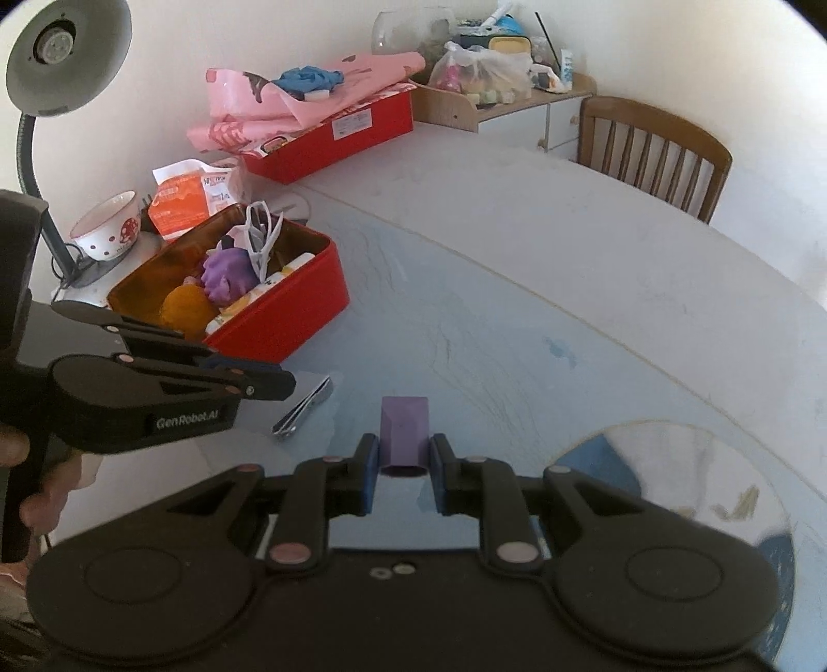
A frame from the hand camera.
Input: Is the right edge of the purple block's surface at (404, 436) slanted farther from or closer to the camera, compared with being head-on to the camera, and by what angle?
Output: closer to the camera by 3 deg
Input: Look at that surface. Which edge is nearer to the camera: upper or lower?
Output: the lower edge
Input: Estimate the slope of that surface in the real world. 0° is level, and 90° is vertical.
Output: 3 deg
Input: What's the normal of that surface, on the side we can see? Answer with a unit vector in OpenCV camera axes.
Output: (-0.03, -0.67, -0.74)
